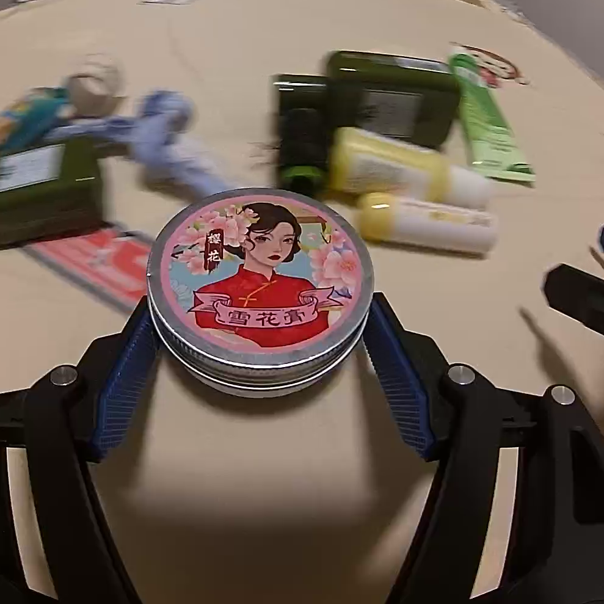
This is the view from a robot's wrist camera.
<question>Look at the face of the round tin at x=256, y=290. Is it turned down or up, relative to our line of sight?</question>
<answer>up</answer>
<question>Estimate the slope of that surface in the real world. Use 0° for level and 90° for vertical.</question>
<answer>3°</answer>
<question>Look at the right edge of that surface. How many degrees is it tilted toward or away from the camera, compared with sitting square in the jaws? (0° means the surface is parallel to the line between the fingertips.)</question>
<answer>away by 2°</answer>
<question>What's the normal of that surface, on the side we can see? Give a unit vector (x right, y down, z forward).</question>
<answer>x=0.13, y=-0.51, z=-0.85</answer>
